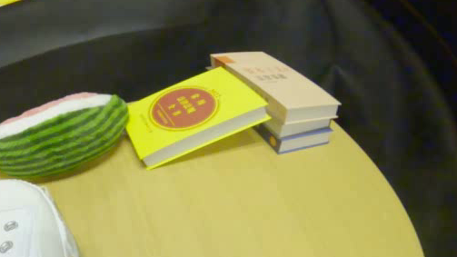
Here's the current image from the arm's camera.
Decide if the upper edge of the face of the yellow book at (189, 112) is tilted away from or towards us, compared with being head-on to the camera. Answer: away
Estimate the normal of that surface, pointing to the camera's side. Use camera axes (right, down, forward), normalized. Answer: (-0.12, -0.67, -0.73)
